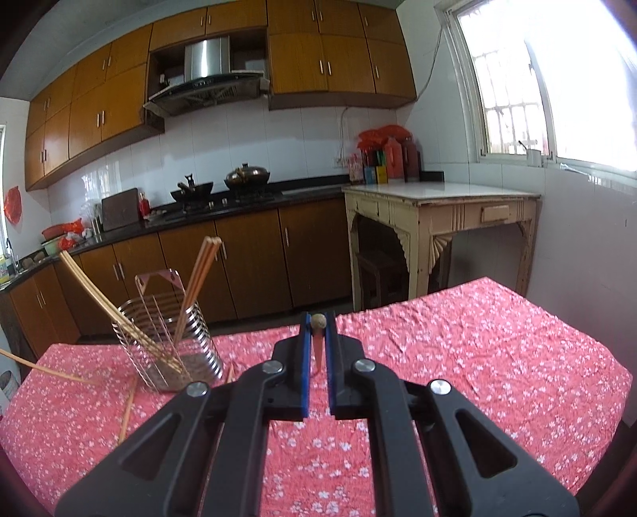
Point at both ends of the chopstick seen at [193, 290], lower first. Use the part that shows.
[174, 345] and [216, 236]

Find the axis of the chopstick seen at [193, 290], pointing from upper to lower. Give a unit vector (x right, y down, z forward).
[-0.55, 0.76, 0.35]

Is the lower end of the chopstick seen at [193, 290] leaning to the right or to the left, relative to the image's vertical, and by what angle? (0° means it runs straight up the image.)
21 degrees to the left

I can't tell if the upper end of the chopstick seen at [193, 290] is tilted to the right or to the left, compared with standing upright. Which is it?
to the right

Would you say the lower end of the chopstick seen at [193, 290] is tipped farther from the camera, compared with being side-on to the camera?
yep

